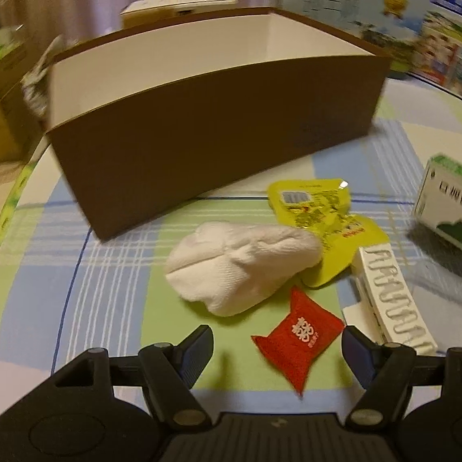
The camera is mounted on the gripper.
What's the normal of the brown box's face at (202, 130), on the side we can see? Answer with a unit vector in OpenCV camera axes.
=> (0.50, 0.68, -0.54)
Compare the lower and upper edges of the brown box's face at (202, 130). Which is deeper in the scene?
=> lower
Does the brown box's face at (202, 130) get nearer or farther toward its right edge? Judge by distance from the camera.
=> farther
